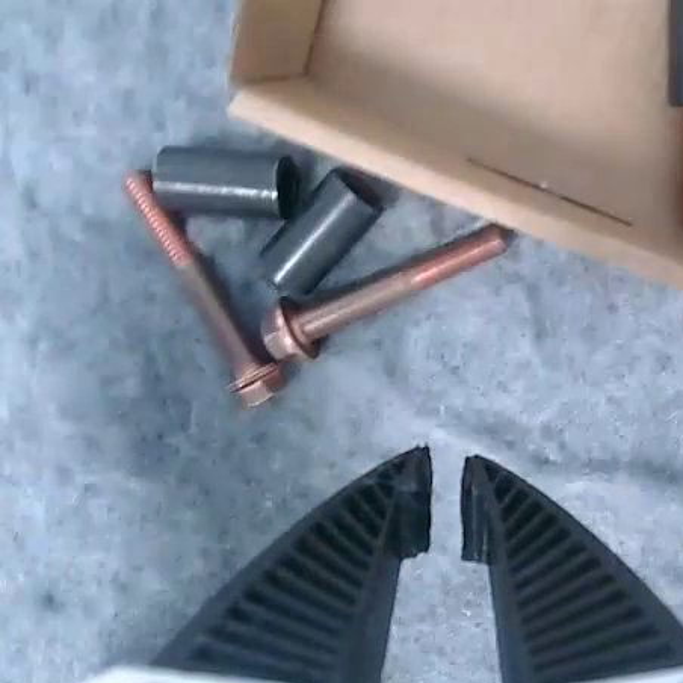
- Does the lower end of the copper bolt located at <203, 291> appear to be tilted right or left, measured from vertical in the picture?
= Right
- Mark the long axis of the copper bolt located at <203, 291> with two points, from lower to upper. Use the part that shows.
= <267, 399> and <132, 172>
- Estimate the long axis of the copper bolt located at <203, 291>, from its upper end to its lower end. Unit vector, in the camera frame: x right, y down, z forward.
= [0.48, 0.88, 0.02]
